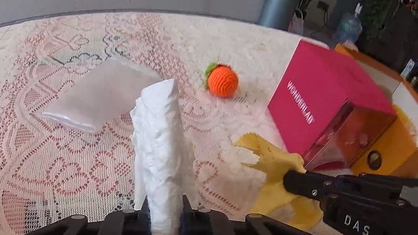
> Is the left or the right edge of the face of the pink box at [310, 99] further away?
Left
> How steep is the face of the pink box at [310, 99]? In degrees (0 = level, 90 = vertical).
90°
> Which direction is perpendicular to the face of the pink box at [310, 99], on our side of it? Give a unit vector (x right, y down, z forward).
(-0.95, -0.03, -0.31)
